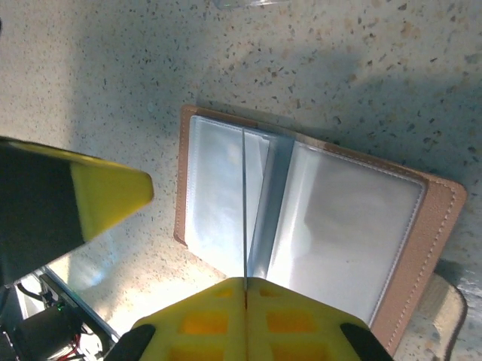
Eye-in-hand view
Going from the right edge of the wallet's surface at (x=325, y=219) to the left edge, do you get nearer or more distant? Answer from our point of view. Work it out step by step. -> Normal (right, down, forward): [-0.60, 0.22, -0.77]
Result: More distant.
